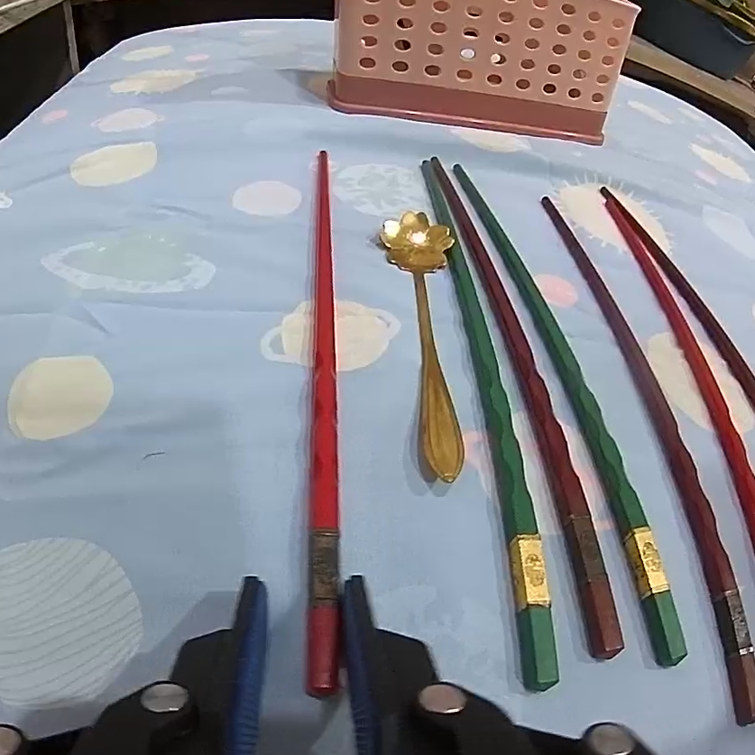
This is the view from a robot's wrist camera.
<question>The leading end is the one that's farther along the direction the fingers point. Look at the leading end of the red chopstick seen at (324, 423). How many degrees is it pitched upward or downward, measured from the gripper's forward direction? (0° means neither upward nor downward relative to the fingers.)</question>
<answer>41° upward</answer>
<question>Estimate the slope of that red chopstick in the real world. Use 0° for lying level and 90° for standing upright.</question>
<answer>0°</answer>
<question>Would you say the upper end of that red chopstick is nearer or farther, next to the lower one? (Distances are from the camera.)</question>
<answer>Farther</answer>
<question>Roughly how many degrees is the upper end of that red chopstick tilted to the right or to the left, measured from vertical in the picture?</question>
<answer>0°</answer>
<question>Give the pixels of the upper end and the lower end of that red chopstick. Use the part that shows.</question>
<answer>(322, 151) and (322, 696)</answer>
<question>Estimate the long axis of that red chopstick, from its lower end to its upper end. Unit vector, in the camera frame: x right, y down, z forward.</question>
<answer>x=-0.06, y=-0.76, z=0.65</answer>
